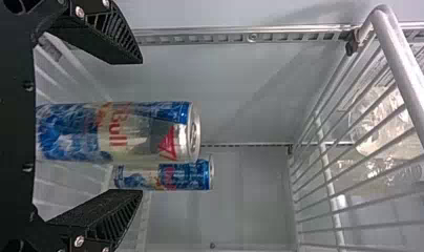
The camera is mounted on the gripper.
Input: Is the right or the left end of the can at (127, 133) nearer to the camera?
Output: Right.
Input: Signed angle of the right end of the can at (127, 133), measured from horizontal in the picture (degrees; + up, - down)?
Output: 1
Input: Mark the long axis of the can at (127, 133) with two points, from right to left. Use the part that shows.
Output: (200, 132) and (35, 134)
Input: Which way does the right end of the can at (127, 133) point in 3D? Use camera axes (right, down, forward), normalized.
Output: [0.99, -0.01, -0.12]
